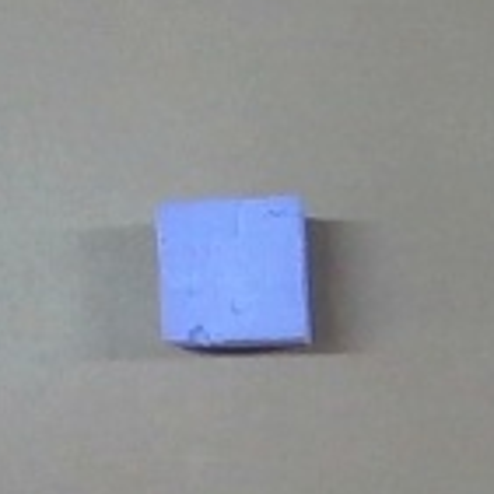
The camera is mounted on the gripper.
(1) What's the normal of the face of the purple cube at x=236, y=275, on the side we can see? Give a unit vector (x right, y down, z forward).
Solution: x=-0.07, y=-0.09, z=-0.99
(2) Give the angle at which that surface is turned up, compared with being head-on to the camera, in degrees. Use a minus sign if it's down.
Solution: 4
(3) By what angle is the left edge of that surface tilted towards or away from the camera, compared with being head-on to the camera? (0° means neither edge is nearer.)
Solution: Away by 4 deg
